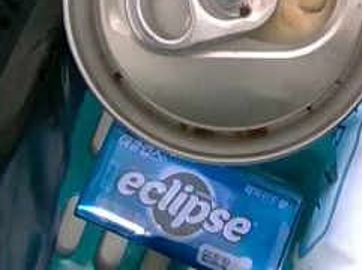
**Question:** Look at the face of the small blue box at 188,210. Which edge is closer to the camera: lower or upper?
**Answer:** upper

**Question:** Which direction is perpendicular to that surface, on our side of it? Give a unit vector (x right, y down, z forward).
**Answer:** (-0.11, 0.13, -0.99)

